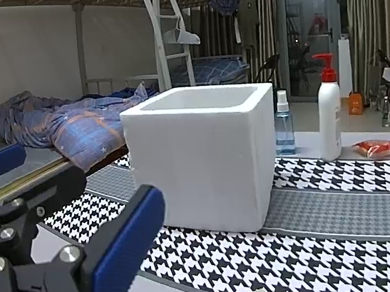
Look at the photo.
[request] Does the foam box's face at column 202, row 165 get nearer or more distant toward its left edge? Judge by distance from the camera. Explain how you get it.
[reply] Normal (right, down, forward): [-0.35, 0.36, -0.86]
Result: more distant
